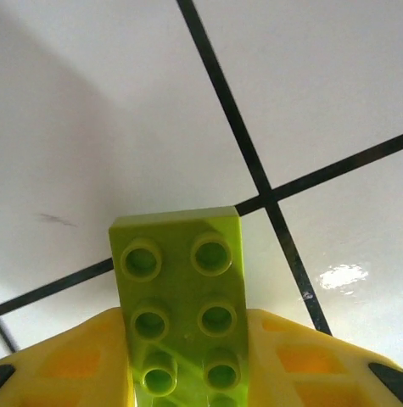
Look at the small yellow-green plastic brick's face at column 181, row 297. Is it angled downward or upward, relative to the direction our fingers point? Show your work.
Normal (right, down, forward): (-0.01, 0.18, -0.98)
Fingers: (-0.05, -0.44, 0.90)
Result: upward
